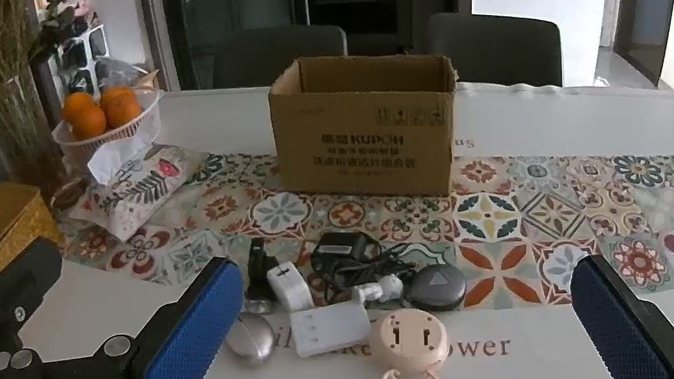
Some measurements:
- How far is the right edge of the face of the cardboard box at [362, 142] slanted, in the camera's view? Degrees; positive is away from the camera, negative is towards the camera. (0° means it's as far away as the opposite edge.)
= -7
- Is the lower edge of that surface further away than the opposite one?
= Yes.
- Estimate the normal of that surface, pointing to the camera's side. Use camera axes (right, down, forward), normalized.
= [-0.15, 0.60, -0.78]
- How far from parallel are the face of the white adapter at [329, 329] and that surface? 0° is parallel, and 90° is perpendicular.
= 88 deg.
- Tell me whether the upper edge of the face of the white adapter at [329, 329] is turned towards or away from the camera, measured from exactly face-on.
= Away.
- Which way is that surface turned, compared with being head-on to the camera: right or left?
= Left.
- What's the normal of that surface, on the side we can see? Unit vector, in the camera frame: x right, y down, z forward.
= [-0.11, -0.78, -0.62]
